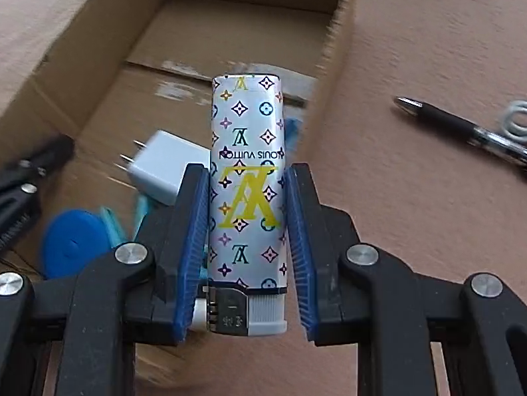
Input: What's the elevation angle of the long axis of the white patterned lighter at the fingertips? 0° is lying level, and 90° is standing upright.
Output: 14°
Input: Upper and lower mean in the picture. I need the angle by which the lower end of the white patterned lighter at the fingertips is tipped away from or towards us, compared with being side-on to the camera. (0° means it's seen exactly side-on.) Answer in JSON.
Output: {"direction": "towards", "degrees": 6}
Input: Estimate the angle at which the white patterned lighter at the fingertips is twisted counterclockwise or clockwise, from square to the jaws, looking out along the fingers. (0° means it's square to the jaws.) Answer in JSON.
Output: {"direction": "CW", "degrees": 3}
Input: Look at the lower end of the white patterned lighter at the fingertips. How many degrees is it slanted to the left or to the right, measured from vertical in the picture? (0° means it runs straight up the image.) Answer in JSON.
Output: {"direction": "left", "degrees": 2}
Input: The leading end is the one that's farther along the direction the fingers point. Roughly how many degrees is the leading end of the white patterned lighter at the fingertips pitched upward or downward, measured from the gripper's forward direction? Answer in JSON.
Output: {"direction": "up", "degrees": 51}
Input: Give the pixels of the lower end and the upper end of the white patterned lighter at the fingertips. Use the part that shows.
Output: column 241, row 335 and column 251, row 73
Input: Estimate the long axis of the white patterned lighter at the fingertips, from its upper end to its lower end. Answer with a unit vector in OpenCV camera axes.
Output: [-0.03, 0.99, -0.12]
